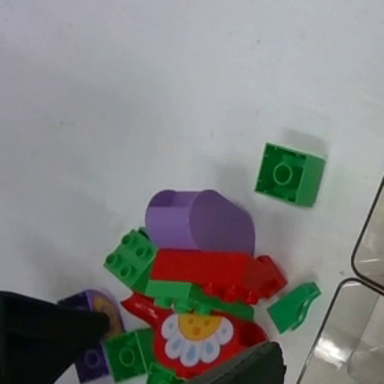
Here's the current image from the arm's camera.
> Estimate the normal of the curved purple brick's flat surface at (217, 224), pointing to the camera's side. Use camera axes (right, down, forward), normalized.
(0.76, -0.08, -0.65)
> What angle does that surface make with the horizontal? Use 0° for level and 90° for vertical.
89 degrees
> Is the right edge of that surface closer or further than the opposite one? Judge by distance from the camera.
further
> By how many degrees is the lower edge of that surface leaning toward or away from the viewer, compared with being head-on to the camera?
5 degrees toward
